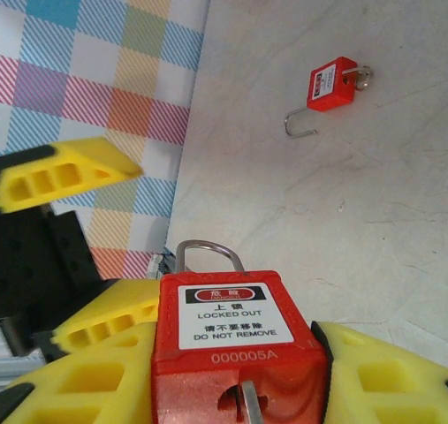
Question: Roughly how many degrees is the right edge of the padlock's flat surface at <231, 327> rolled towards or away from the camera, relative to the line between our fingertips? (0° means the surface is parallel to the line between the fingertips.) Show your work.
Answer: Normal (right, down, forward): x=0.01, y=-0.94, z=-0.35
Line between the fingertips: x=1.00, y=-0.01, z=-0.03
Result: 2 deg away

